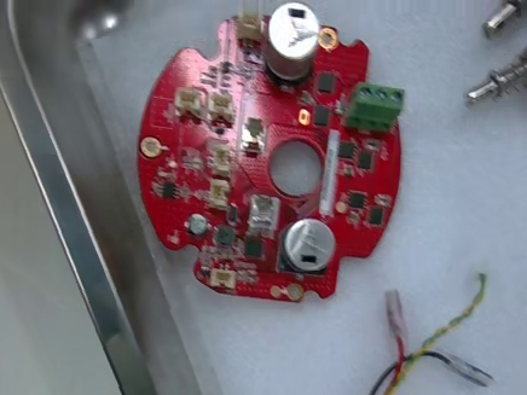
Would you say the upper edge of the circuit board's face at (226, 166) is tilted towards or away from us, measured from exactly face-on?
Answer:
Away
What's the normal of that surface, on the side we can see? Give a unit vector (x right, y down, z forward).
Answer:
(0.08, -0.18, -0.98)
